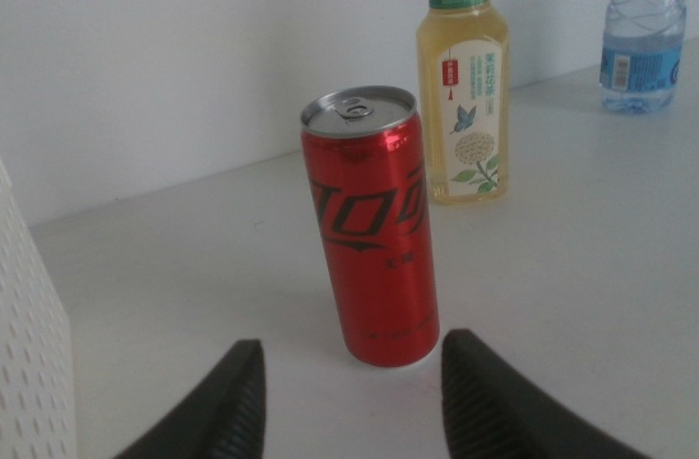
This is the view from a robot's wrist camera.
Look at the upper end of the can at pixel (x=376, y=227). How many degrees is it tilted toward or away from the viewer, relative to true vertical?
toward by 6 deg
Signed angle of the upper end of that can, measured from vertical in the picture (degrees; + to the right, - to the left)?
-8
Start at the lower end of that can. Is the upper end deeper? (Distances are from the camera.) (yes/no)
no
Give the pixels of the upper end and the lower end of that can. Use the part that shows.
(x=357, y=86) and (x=395, y=367)
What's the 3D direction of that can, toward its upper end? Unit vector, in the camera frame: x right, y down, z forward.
(-0.13, -0.79, -0.59)
